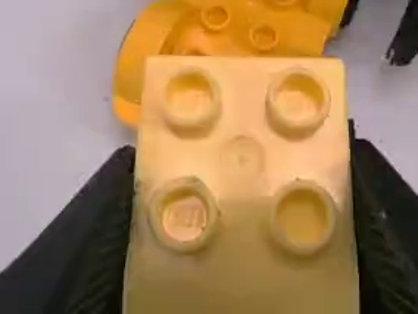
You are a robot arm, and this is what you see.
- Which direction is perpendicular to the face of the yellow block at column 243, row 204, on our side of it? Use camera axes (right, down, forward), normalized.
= [-0.06, -0.09, -0.99]
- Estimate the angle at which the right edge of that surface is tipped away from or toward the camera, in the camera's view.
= 0 deg
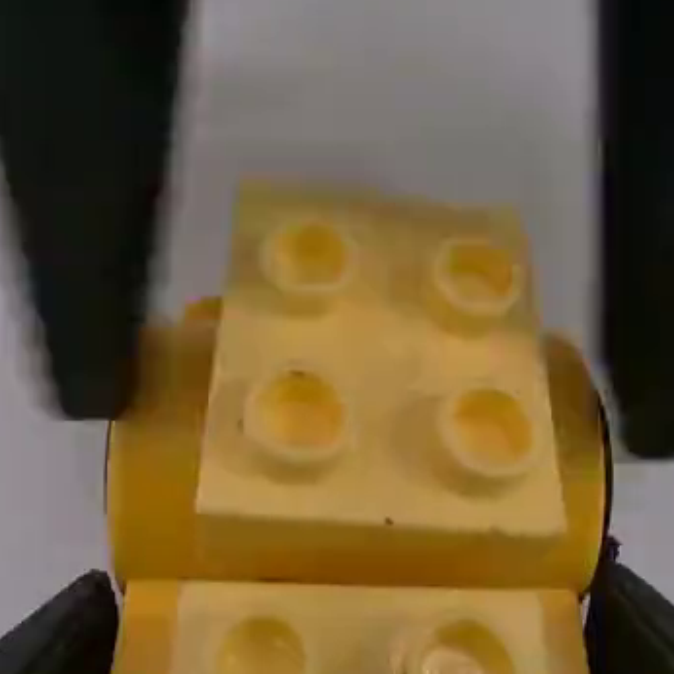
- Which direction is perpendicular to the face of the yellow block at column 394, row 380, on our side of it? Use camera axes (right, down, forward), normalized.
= [0.01, -0.52, -0.86]
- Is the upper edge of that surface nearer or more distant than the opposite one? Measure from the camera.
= more distant
